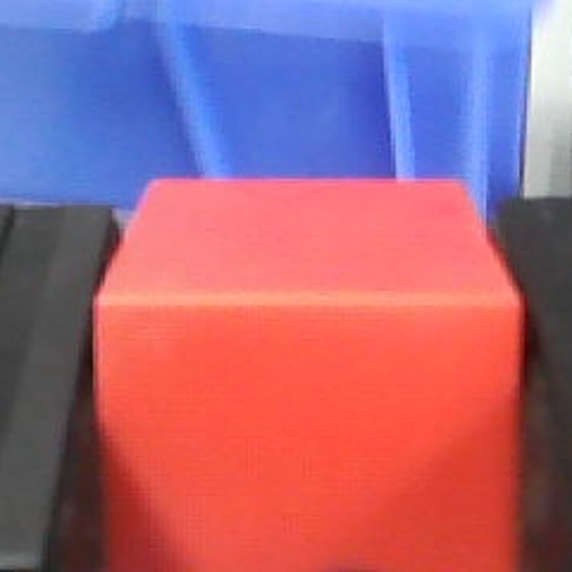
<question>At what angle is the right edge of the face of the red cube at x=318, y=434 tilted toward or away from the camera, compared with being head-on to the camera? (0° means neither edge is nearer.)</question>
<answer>3° away</answer>
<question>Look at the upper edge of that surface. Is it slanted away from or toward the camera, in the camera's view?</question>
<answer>toward</answer>
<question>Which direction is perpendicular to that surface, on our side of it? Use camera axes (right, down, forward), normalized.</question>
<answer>(0.02, 0.51, -0.86)</answer>
